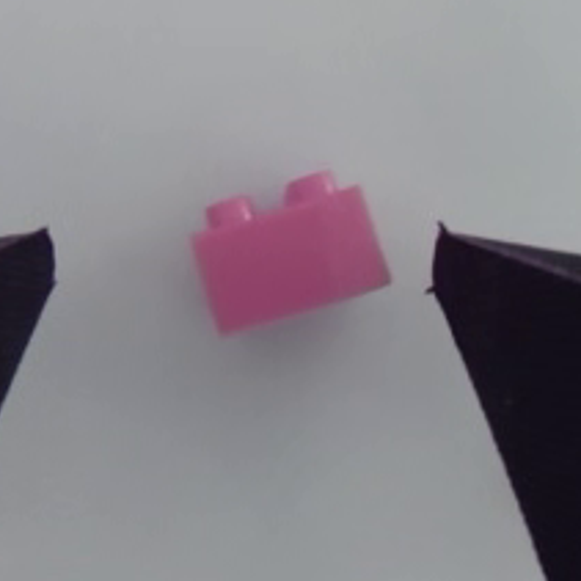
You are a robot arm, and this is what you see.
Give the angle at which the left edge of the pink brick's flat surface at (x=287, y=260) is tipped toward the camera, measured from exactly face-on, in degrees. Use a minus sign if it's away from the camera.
4
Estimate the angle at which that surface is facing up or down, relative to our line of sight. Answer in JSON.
{"direction": "none", "degrees": 0}
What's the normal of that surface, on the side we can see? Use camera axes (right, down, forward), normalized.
[0.07, 0.04, -1.00]
